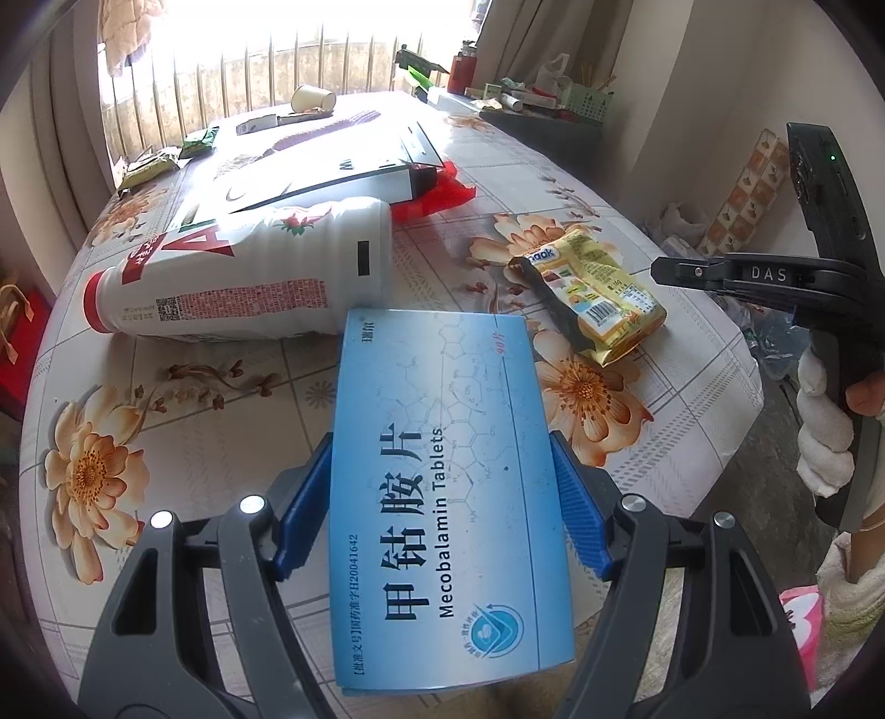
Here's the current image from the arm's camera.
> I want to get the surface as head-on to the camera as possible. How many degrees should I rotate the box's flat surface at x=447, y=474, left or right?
turn it 9 degrees left
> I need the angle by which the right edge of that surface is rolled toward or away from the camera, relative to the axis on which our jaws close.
7 degrees away from the camera
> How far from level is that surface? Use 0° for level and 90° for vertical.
1 degree
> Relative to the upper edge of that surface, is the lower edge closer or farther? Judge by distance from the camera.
closer
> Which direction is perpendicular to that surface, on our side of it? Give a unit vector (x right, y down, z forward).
x=0.14, y=-0.58, z=-0.80
